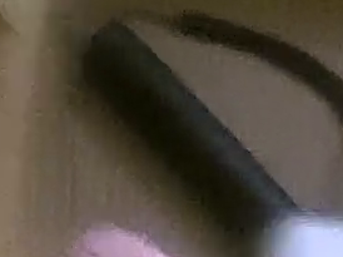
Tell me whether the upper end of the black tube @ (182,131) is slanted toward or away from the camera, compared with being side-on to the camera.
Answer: Away.
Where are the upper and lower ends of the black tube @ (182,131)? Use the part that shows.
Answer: (89,37) and (270,230)
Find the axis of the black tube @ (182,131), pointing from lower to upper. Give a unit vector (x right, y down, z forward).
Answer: [-0.63, -0.71, 0.32]
